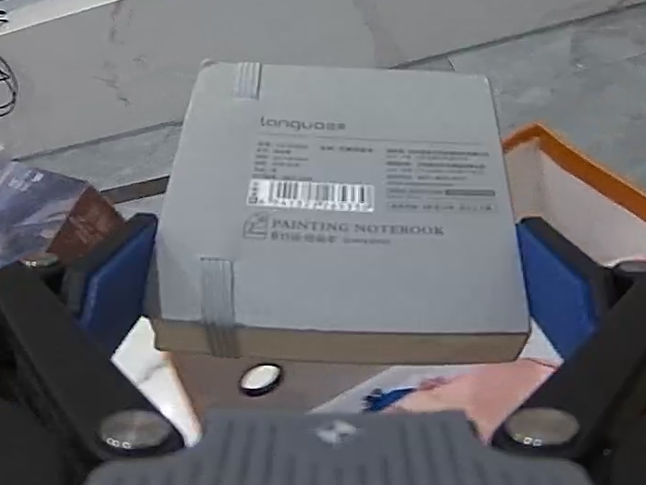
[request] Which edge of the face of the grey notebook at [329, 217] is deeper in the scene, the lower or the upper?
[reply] upper
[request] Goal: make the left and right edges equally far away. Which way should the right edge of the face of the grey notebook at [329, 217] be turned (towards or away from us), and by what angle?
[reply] turn it towards us by 1 degree
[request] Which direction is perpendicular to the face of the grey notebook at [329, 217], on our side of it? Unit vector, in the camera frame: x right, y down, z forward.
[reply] x=0.00, y=-0.50, z=-0.86
